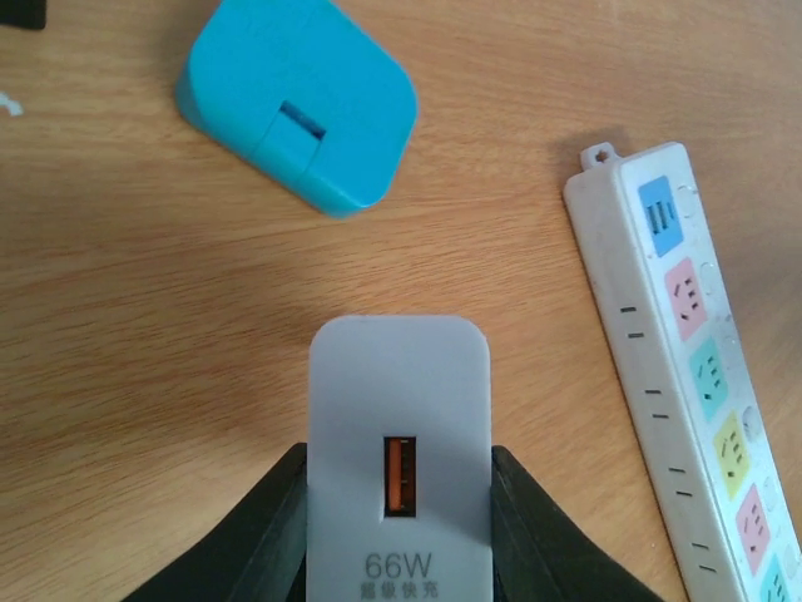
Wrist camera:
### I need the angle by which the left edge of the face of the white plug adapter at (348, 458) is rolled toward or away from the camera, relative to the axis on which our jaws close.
2 degrees toward

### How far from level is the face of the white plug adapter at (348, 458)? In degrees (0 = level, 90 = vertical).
35 degrees

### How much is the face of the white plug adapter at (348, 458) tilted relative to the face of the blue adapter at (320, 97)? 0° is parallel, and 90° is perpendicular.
34 degrees

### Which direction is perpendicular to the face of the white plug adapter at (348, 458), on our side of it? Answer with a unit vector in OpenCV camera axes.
x=0.04, y=-0.09, z=-1.00

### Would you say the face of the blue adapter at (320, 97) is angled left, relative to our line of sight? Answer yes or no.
No

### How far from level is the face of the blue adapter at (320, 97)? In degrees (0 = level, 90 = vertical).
2 degrees

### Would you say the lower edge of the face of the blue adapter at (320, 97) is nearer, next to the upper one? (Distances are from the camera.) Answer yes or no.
Yes

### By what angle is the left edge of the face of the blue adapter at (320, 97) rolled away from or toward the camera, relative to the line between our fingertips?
36 degrees toward

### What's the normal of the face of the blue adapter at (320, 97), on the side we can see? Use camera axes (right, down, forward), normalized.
x=0.59, y=-0.08, z=-0.81

